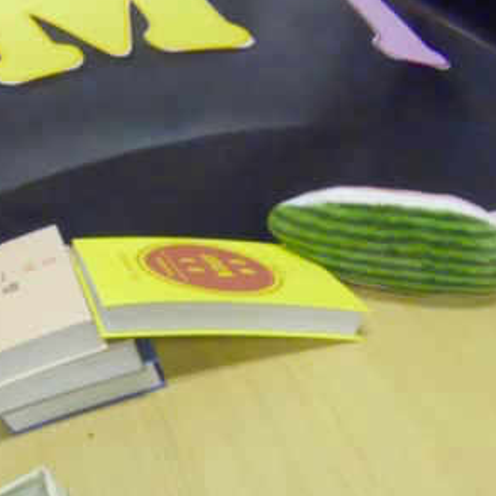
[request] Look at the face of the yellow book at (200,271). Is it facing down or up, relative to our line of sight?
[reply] Up
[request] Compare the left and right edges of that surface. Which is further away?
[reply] The right edge
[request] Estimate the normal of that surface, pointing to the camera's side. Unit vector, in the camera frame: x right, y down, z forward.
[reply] x=0.18, y=-0.92, z=-0.35
